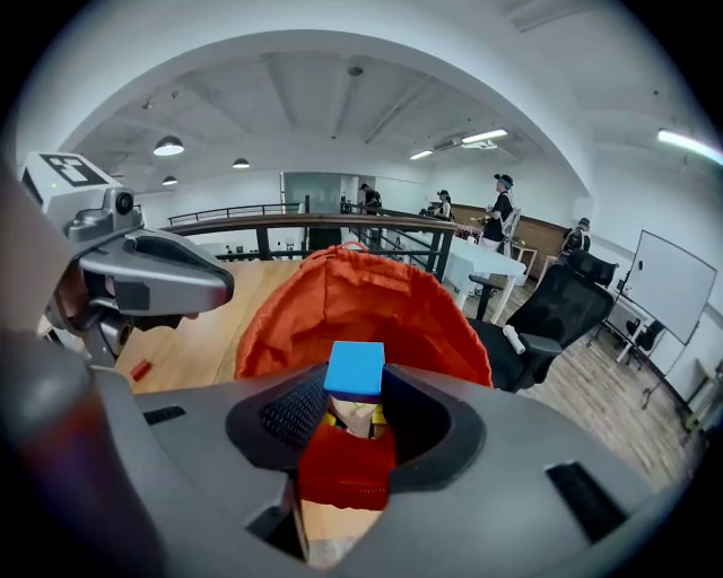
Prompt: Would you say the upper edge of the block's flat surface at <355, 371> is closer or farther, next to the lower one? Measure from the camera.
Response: farther

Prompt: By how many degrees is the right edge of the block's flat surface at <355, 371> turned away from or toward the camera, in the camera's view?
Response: toward by 10 deg

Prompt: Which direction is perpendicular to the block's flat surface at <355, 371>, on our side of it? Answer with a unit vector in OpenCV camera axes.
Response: (-0.14, -0.69, -0.71)

